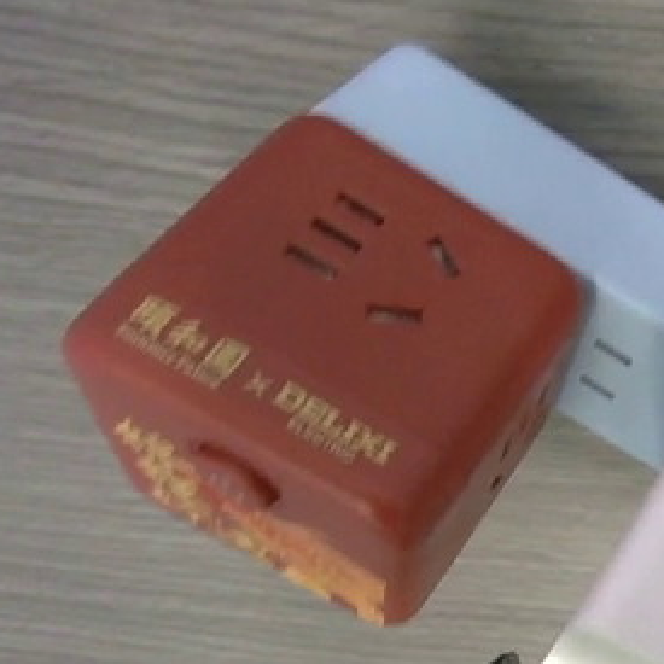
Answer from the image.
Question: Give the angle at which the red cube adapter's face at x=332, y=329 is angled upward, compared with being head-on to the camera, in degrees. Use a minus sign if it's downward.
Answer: 30

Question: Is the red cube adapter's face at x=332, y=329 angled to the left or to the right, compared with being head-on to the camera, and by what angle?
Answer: right by 3°

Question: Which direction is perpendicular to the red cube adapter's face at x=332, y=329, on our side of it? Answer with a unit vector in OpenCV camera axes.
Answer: [0.04, -0.50, -0.86]

